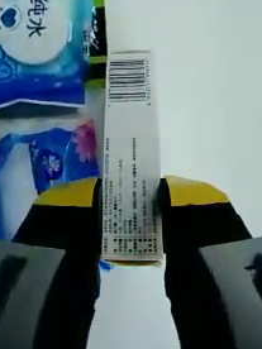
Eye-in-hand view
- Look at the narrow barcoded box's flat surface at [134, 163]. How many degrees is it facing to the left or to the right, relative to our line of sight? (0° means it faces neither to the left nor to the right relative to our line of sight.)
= 1 deg right
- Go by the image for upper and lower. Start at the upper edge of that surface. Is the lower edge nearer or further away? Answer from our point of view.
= Nearer
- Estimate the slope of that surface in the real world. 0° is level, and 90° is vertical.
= 18 deg
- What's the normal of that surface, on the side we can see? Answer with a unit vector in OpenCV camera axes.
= x=0.00, y=-0.15, z=-0.99
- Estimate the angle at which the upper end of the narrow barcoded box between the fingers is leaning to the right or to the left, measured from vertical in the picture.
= 2 deg right
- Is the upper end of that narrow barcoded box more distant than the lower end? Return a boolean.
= True
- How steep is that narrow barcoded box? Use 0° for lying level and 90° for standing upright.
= 17 deg
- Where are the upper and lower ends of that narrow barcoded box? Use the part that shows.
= [136, 51] and [130, 265]
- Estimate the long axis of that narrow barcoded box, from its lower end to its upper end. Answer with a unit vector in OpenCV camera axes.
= x=0.03, y=-0.99, z=0.15
